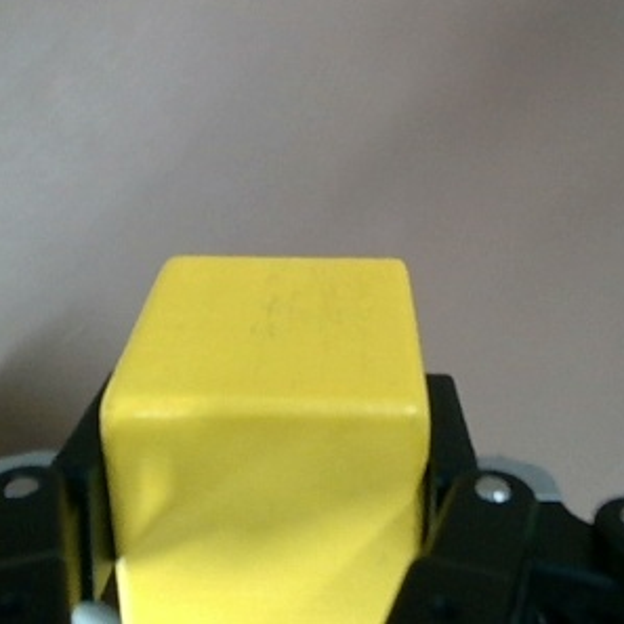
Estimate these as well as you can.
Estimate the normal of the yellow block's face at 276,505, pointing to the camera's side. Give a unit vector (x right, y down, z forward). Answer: [-0.09, 0.48, -0.87]
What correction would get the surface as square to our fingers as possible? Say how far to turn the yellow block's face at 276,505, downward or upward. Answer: Turn it up by 9 degrees
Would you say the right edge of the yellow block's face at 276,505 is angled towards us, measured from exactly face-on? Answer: Yes
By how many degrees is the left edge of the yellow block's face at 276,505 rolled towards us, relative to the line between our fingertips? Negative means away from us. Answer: -4
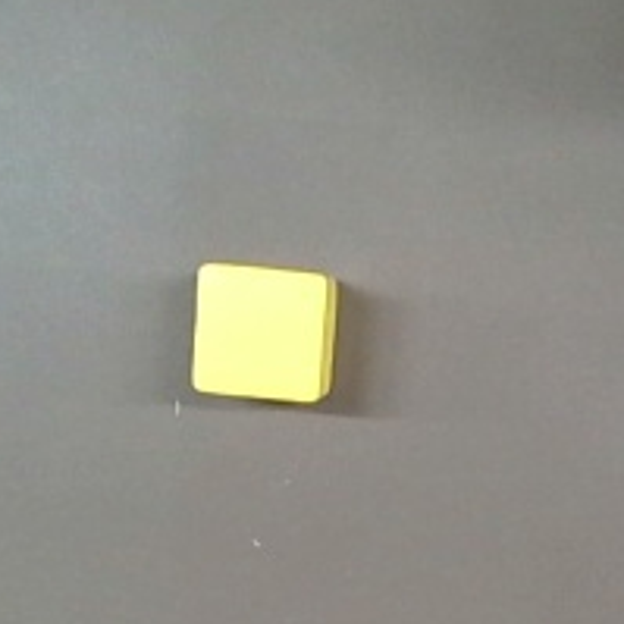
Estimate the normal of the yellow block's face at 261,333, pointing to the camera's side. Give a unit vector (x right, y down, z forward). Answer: [-0.09, -0.01, -1.00]
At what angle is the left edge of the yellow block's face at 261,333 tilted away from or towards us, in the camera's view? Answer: Away by 8 degrees
